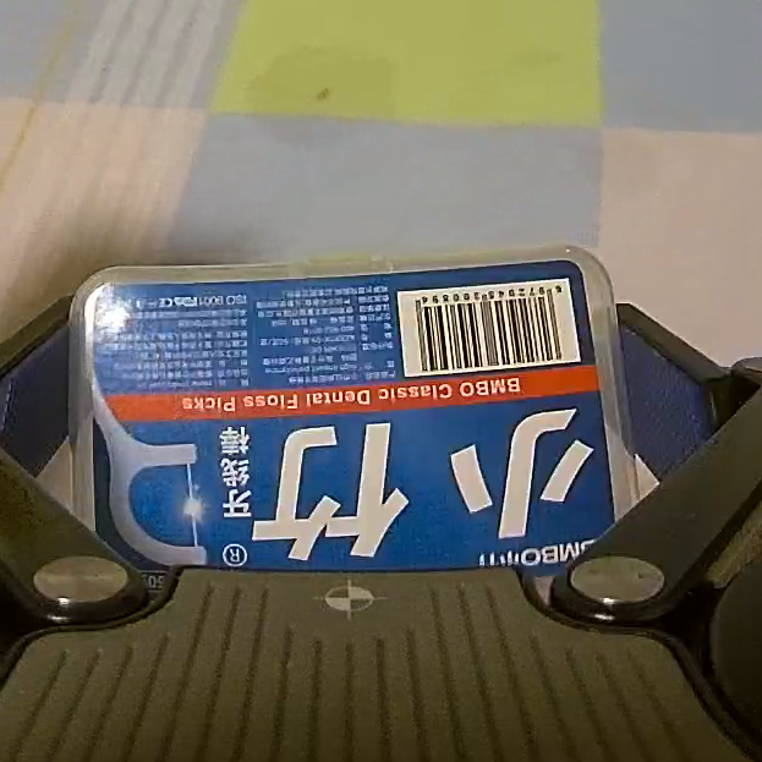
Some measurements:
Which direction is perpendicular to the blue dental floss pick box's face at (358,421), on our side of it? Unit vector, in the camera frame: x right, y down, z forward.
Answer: x=0.03, y=-0.20, z=-0.98
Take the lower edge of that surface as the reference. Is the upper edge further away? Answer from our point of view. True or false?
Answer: true
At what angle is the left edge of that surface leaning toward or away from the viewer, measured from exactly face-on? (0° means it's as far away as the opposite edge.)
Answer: 0°
